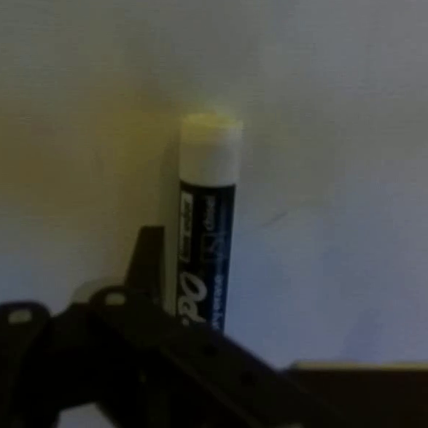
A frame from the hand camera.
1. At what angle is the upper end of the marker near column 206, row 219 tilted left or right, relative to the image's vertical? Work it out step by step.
Ends: upper column 211, row 114; lower column 201, row 329
Result: 3° right
